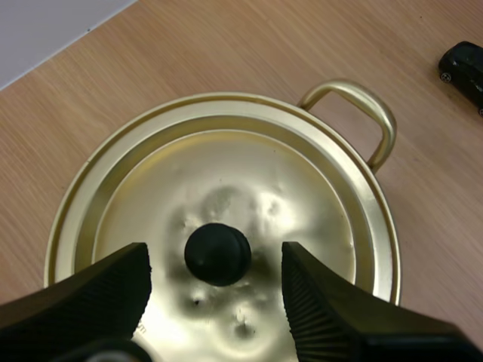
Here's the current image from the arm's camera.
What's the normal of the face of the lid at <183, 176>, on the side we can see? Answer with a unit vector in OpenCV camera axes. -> (-0.05, -0.28, -0.96)
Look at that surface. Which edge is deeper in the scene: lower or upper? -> The upper edge
